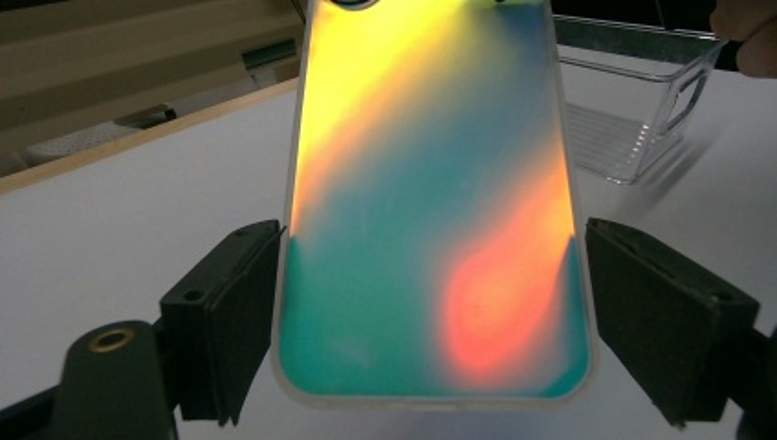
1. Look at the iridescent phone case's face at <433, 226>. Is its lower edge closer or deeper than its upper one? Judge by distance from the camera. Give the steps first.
Normal (right, down, forward): [-0.03, -0.28, -0.96]
Result: closer
